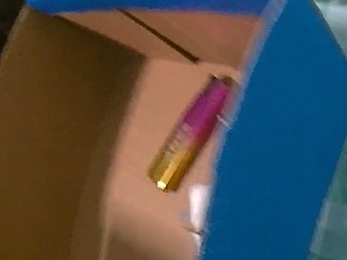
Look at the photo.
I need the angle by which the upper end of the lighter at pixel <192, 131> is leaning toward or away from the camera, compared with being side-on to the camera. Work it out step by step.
Ends: upper <228, 77>; lower <159, 189>
Axis, lower to upper (right, down, forward): x=0.51, y=-0.83, z=-0.21
Result: Toward the camera by 11 degrees
